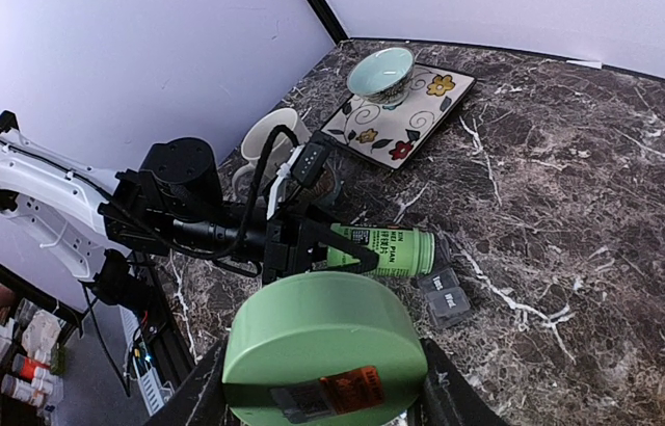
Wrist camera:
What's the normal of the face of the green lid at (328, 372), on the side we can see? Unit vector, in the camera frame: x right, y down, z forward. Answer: (0.09, 0.39, -0.92)
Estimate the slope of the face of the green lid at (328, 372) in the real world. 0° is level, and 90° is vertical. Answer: 67 degrees
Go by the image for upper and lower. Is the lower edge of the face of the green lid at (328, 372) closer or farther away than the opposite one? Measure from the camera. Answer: Farther away
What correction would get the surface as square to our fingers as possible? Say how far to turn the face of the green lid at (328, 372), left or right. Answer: Turn it 4 degrees left
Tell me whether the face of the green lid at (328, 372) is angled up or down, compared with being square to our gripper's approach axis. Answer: Up
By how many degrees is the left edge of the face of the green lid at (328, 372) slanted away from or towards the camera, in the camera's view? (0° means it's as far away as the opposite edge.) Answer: 7 degrees towards
